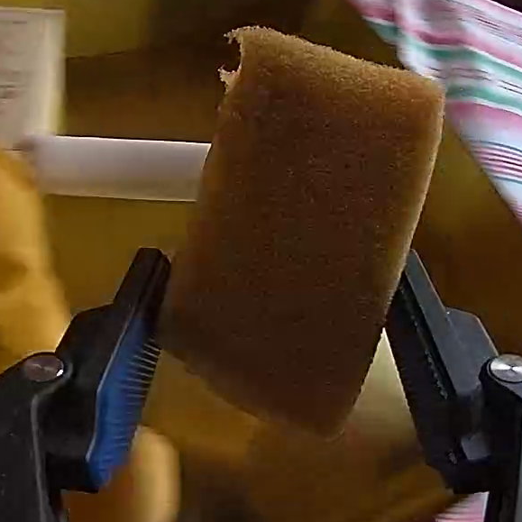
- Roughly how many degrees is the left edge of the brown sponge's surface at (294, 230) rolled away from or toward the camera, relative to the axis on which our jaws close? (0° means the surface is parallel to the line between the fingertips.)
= 6° away from the camera.
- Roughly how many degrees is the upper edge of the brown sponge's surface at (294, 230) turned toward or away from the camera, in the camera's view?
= 4° toward the camera.
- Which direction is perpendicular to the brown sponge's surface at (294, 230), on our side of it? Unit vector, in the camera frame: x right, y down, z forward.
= [-0.11, 0.12, -0.99]
